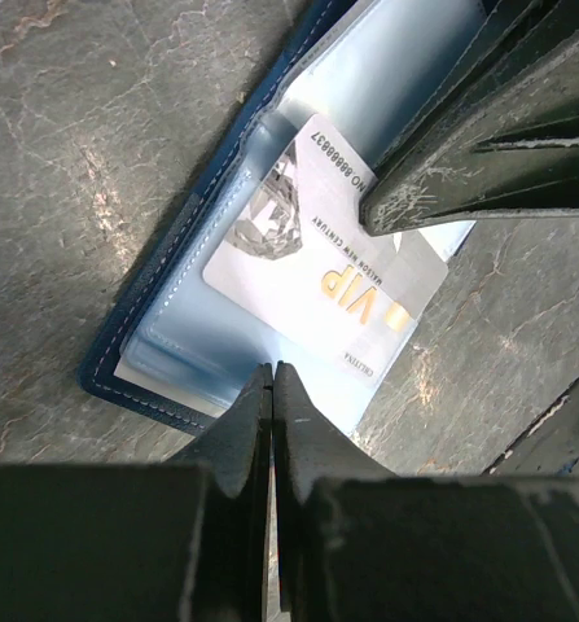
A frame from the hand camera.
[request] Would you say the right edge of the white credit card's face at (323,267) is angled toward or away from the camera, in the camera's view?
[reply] away from the camera
